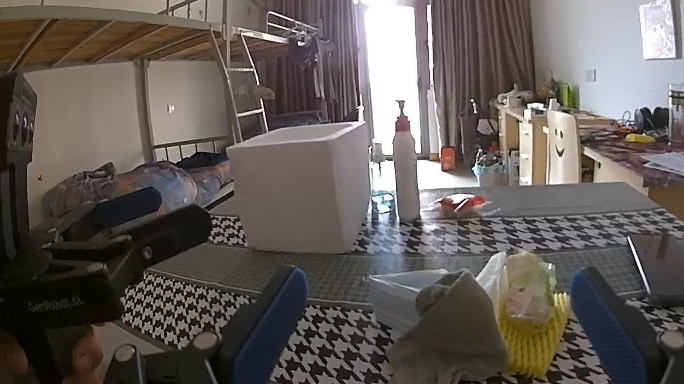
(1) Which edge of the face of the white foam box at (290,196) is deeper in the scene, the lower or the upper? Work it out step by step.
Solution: Normal (right, down, forward): (-0.29, 0.33, -0.90)
Result: lower
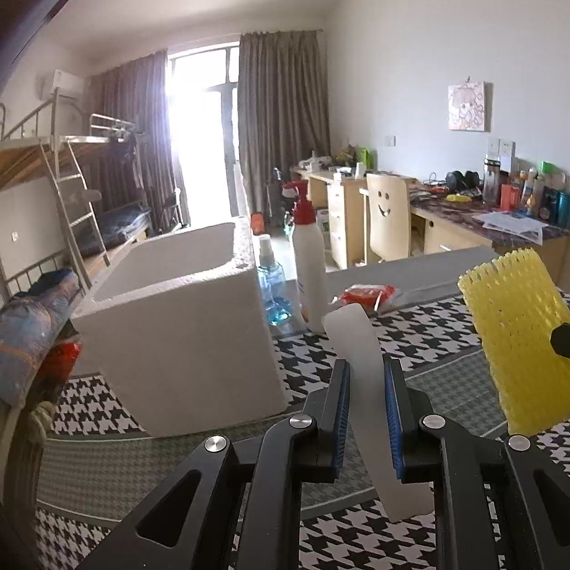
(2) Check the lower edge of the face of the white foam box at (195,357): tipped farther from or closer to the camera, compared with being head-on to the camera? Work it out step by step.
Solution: Normal (right, down, forward): (0.18, 0.45, -0.88)
Result: farther
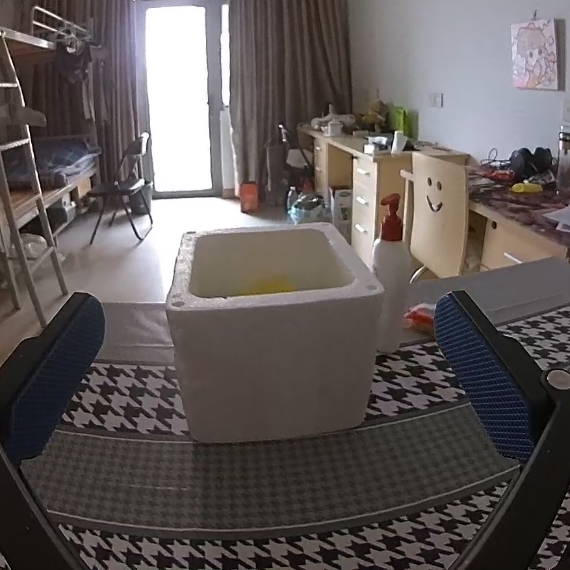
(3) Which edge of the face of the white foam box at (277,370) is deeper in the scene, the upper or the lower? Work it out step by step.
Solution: Normal (right, down, forward): (0.16, 0.47, -0.87)
Result: lower
